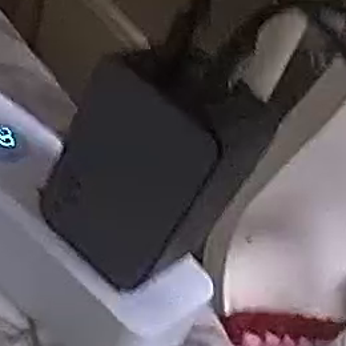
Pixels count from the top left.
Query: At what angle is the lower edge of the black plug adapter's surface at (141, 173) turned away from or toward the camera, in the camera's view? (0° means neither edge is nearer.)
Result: 23° away
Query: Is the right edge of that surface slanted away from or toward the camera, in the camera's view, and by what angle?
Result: 34° toward
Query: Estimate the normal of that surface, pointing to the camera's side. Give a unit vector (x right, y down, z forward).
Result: [-0.50, 0.32, -0.81]
